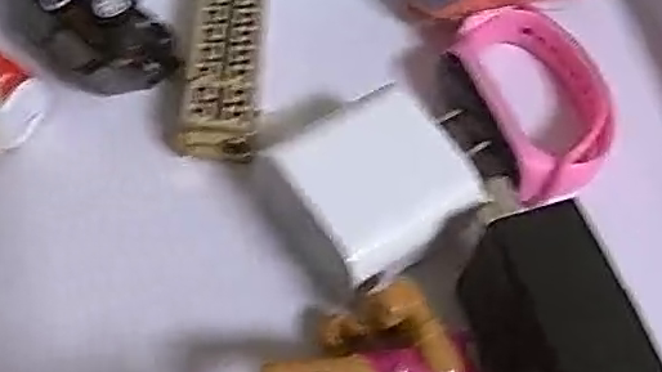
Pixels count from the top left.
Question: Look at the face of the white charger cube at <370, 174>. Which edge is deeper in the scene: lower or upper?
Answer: the upper edge

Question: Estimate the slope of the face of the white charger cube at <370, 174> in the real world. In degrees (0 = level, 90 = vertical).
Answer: 1°

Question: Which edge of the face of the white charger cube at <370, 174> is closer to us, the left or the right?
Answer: the left edge

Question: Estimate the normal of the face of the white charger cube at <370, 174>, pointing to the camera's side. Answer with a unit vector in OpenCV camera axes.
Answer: [0.12, -0.47, -0.87]

